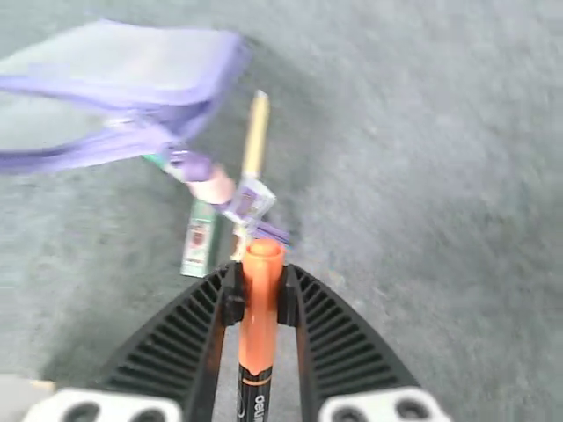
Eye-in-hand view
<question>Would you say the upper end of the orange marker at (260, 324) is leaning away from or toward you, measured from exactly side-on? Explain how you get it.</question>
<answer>Ends: upper (267, 239); lower (251, 421)
Axis, lower to upper (right, down, forward): (0.09, -0.96, -0.25)
Result: toward</answer>
